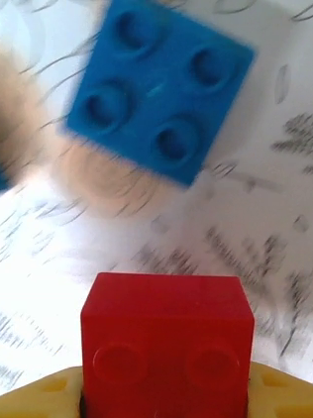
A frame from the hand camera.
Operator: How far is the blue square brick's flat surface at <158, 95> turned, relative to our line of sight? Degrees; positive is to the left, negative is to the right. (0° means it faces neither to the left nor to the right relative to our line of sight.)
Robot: 5
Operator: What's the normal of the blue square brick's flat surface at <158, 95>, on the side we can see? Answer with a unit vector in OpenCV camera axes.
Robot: (-0.09, 0.25, -0.97)
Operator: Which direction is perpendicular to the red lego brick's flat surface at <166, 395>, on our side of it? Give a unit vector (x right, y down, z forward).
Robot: (-0.04, 0.13, -0.99)
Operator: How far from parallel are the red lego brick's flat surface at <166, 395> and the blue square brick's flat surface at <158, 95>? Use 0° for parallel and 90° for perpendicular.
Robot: 7 degrees
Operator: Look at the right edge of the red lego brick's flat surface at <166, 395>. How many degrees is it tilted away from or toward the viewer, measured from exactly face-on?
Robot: 1 degree toward
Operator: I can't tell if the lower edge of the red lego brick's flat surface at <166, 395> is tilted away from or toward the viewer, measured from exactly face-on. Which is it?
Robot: away
